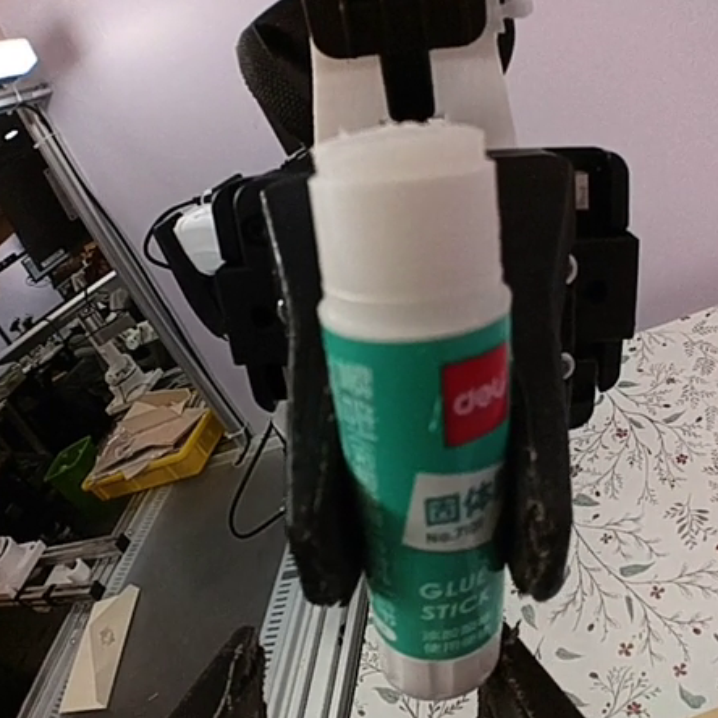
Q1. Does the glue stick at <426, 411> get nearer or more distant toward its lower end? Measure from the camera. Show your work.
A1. Ends: lower <439, 698>; upper <401, 124>
Axis, upper to lower (right, down, forward): (0.11, 0.92, 0.38)
Result: More distant

